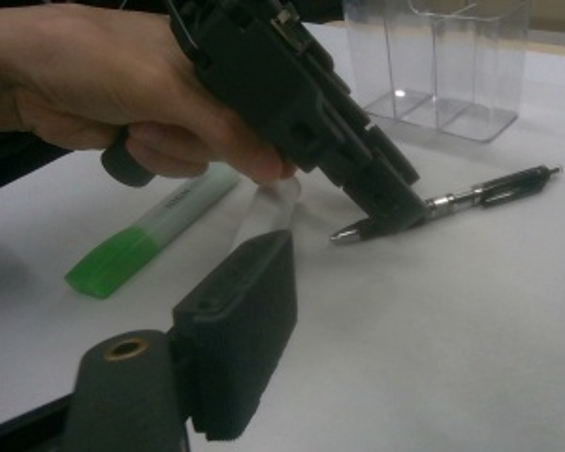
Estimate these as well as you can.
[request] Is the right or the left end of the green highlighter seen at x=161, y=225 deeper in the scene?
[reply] right
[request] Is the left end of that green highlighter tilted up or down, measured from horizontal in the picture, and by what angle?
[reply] down by 38 degrees
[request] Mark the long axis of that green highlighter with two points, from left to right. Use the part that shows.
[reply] x=77, y=290 and x=232, y=169
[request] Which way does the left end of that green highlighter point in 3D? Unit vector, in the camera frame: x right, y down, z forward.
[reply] (-0.56, 0.61, -0.56)
